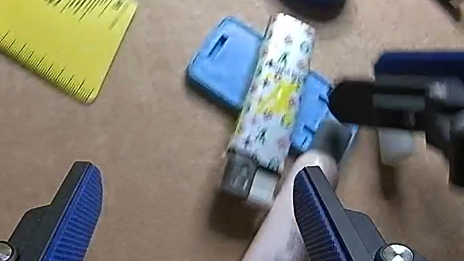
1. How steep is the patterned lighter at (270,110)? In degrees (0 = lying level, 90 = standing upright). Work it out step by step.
Ends: lower (240,202); upper (298,17)
Axis, upper to lower (right, down, forward): [-0.32, 0.89, -0.32]
Up: [0.29, -0.28, -0.92]
Result: 2°
